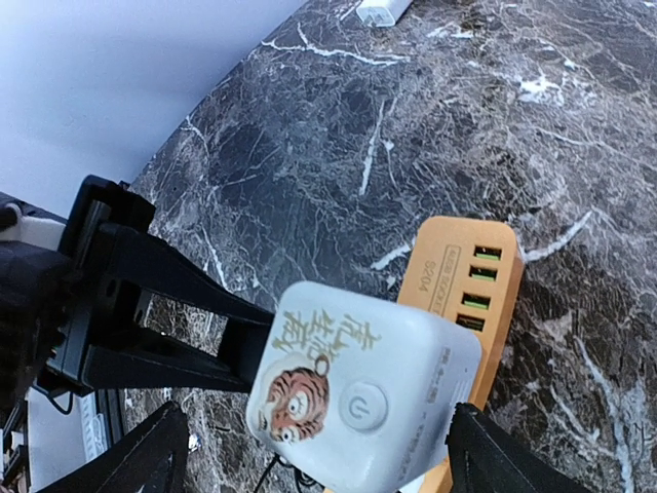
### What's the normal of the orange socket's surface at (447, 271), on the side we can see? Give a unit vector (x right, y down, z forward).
(-0.55, -0.36, -0.76)

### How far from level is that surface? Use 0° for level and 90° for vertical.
1°

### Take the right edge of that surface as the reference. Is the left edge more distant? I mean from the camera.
Yes

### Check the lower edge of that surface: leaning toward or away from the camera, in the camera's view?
Toward

